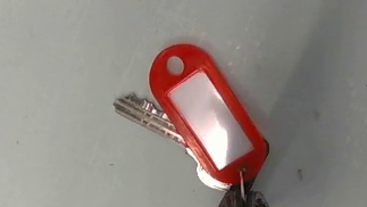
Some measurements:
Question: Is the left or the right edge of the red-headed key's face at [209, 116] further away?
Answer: left

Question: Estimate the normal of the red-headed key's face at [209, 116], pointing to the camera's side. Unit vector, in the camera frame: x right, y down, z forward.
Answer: x=-0.24, y=0.16, z=-0.96

